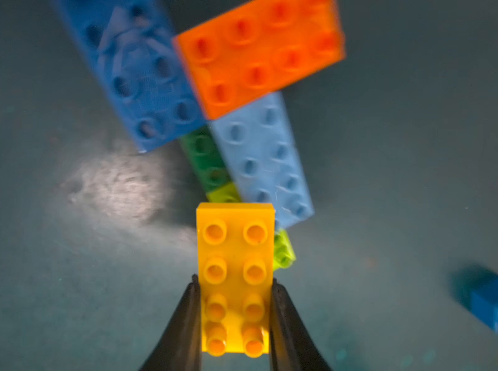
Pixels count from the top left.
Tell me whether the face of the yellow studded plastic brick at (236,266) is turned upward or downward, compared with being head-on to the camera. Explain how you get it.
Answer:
Normal (right, down, forward): [0.06, 0.14, -0.99]
Result: down
